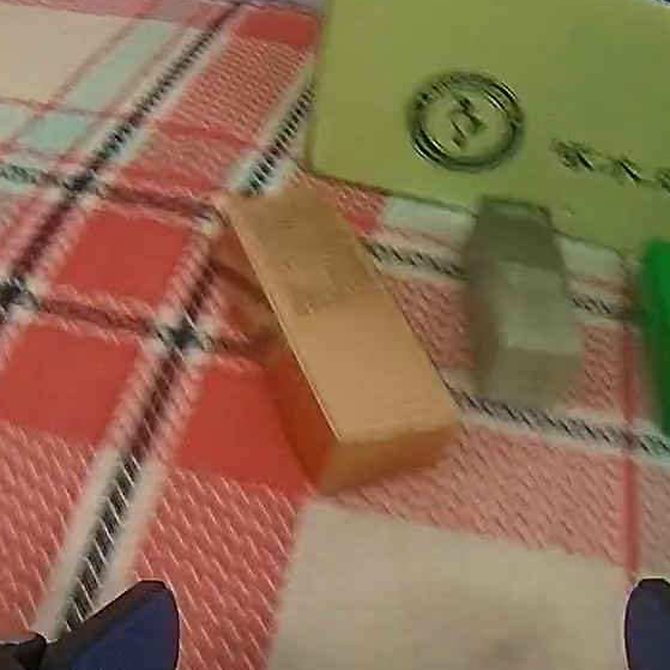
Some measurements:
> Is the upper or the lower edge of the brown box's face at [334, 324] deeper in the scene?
Upper
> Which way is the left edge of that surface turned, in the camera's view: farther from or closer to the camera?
Closer
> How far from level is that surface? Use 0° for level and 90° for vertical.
3 deg
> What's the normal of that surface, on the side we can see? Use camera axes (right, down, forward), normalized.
(0.17, -0.66, -0.73)
